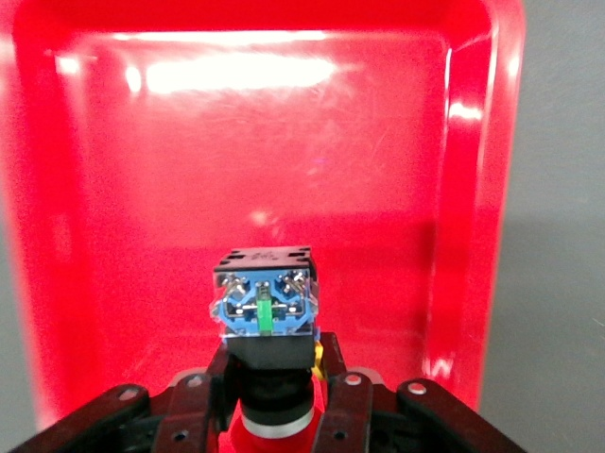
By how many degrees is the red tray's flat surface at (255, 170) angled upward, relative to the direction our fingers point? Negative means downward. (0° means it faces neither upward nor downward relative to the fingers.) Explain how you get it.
Normal (right, down, forward): [-0.06, 0.20, -0.98]
Fingers: [0.01, -0.08, 1.00]
Result: -7
